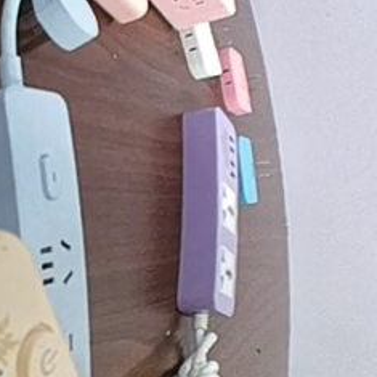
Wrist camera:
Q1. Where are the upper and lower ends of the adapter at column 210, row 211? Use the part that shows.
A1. column 209, row 108 and column 203, row 314

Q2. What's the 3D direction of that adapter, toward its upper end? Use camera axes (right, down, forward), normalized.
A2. x=0.03, y=-0.94, z=0.35

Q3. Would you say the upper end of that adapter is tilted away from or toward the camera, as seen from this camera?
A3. Away from the camera.

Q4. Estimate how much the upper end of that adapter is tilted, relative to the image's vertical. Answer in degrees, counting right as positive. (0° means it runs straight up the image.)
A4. 2

